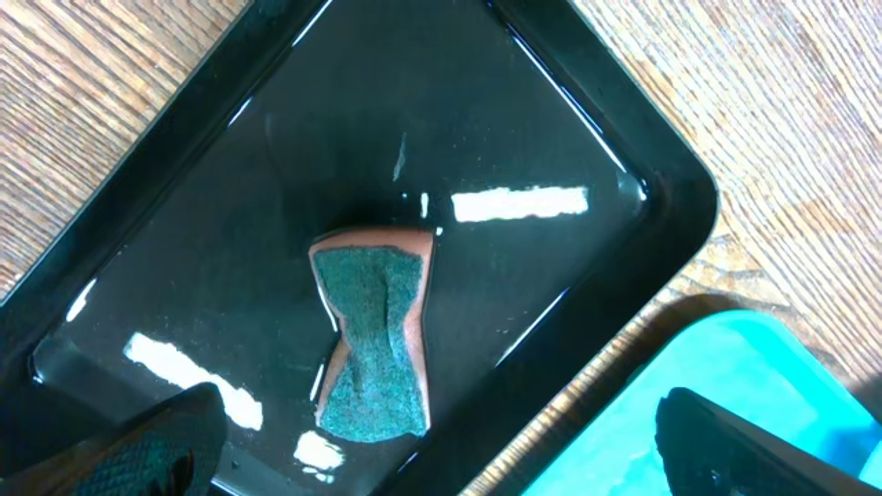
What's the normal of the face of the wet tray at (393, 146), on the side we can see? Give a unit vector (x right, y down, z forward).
x=0.16, y=0.24, z=-0.96

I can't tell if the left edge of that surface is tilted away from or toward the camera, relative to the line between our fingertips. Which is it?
Toward

